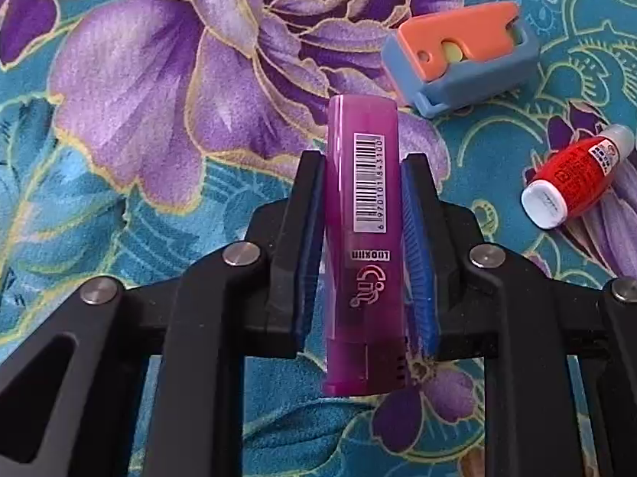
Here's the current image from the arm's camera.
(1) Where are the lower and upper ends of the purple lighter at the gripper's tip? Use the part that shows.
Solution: (366,396) and (361,95)
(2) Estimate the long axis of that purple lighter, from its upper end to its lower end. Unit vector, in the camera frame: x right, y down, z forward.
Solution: [-0.01, 0.99, -0.11]
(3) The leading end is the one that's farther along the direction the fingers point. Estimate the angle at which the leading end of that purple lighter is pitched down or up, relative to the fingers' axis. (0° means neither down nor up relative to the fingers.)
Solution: 44° up
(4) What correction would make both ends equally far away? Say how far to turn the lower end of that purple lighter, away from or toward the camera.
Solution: turn it 6° away from the camera
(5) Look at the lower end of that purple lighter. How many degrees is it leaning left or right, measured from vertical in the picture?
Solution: 1° right
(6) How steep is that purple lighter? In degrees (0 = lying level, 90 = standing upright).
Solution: 6°
